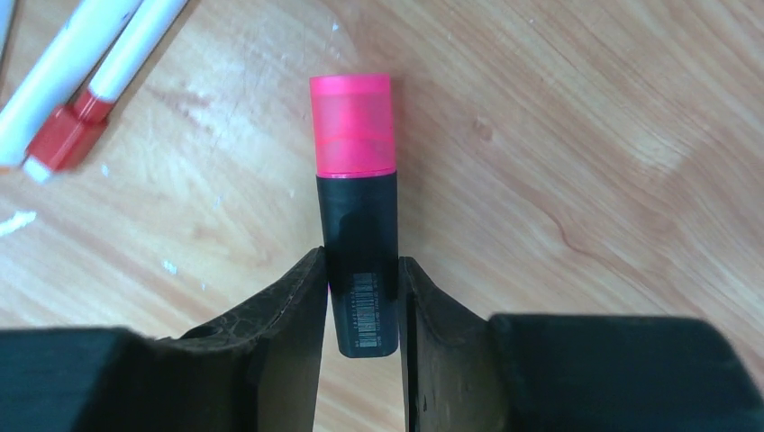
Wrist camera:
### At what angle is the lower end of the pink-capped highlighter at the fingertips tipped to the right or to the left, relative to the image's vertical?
Right by 3 degrees

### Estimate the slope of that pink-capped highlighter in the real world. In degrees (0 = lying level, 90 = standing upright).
0 degrees

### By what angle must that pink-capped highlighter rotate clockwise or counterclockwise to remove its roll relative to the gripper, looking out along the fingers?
Turn it CW by 1 degree

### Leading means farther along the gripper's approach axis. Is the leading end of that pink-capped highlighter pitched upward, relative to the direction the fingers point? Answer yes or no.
Yes

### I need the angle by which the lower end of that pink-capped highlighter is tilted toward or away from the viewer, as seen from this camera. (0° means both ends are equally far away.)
Away by 23 degrees

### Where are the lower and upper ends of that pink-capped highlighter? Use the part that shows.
x=366, y=357 and x=351, y=75

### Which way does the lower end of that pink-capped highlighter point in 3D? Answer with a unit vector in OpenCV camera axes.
[0.03, 0.94, 0.35]

